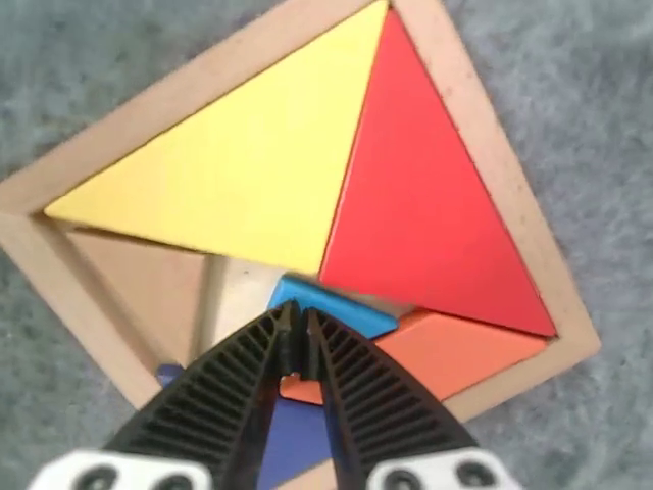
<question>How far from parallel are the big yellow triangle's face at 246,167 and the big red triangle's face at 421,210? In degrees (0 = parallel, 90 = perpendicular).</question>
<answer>0 deg</answer>
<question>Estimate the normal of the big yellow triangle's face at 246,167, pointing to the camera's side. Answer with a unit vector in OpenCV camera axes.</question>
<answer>[0.05, 0.24, -0.97]</answer>
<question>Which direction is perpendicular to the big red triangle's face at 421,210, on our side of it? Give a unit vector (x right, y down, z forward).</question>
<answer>[0.05, 0.23, -0.97]</answer>
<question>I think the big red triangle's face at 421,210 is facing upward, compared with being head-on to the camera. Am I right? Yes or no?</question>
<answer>No</answer>
